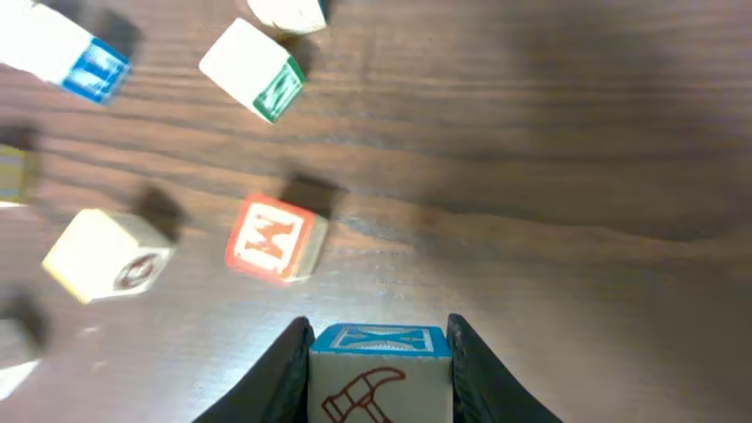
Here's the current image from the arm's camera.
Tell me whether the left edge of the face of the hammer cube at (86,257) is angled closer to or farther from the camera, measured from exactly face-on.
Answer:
farther from the camera
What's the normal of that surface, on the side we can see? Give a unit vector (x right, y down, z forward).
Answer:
(-0.08, -0.17, -0.98)
